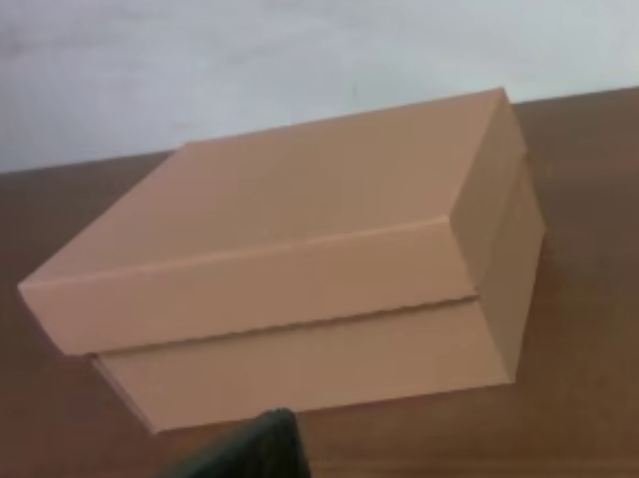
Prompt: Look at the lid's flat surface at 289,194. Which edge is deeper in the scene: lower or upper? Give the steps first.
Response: Normal (right, down, forward): x=-0.39, y=-0.81, z=-0.45
Result: upper

